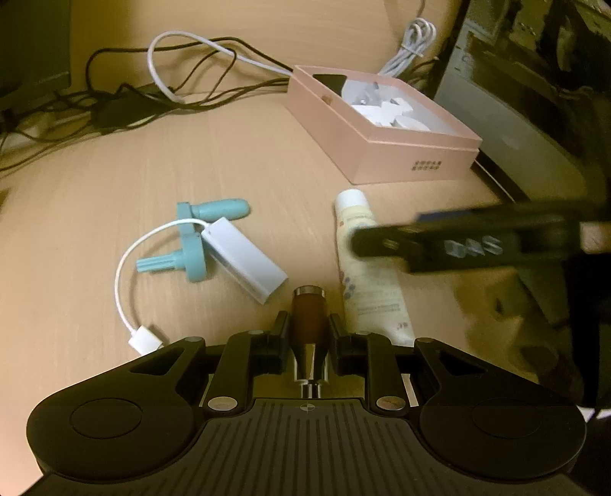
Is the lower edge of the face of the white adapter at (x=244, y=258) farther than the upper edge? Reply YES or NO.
NO
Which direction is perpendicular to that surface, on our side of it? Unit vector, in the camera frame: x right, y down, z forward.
(0.28, -0.46, -0.84)
